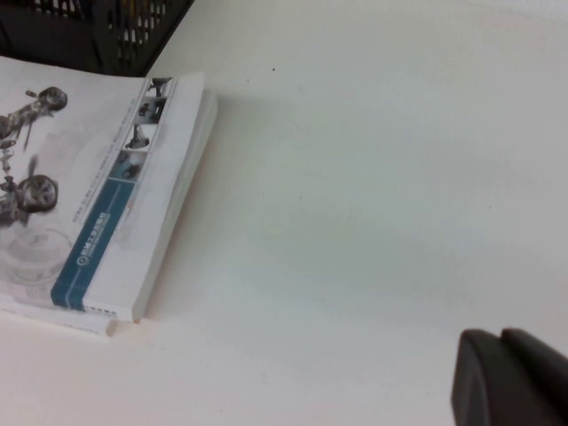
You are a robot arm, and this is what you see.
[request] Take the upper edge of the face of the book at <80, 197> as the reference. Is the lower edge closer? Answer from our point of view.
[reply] Yes
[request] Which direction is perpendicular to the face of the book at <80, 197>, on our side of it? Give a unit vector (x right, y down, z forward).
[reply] x=0.00, y=-0.55, z=-0.84
